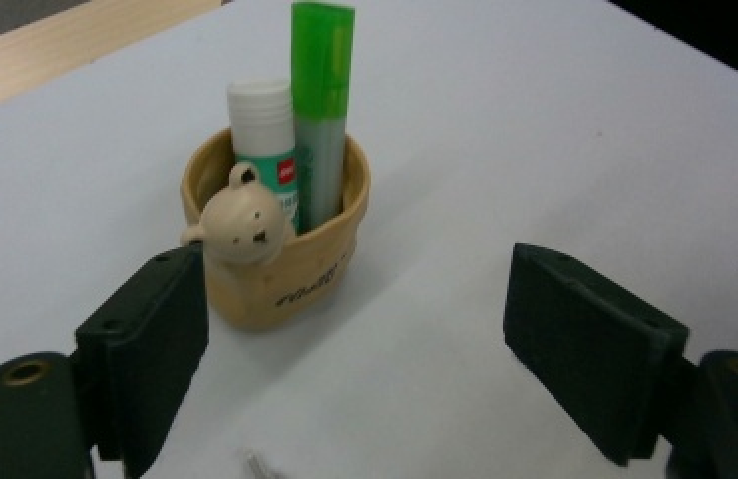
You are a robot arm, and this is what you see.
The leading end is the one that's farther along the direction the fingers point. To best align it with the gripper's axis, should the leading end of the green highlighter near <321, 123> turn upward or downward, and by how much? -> Turn it up by 74 degrees.
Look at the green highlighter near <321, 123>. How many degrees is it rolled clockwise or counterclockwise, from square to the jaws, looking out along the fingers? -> CW by 1 degree.
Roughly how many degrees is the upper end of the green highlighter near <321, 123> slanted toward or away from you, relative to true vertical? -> Away by 25 degrees.
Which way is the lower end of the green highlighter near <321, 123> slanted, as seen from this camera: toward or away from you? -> Away.
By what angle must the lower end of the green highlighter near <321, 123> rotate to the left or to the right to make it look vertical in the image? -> Turn it right by 1 degree.
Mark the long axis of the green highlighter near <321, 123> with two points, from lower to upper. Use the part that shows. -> <319, 230> and <324, 1>
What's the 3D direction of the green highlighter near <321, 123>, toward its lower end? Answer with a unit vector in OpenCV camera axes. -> x=-0.08, y=0.82, z=0.57
